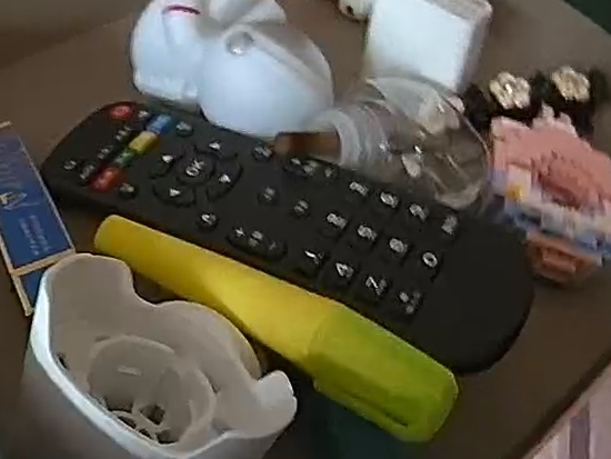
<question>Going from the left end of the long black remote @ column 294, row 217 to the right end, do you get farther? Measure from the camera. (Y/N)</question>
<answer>N</answer>
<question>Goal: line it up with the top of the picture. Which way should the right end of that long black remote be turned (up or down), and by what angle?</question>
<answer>Turn it up by 22 degrees.</answer>
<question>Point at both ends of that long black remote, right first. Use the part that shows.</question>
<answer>column 525, row 321 and column 54, row 130</answer>
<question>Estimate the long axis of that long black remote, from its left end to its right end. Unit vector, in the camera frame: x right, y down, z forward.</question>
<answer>x=0.86, y=0.34, z=-0.38</answer>
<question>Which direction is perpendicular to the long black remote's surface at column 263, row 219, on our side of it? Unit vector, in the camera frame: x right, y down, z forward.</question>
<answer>x=-0.07, y=-0.67, z=-0.74</answer>
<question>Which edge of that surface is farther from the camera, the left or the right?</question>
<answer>Left.</answer>
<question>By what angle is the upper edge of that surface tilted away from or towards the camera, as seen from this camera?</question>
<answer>Away by 43 degrees.</answer>
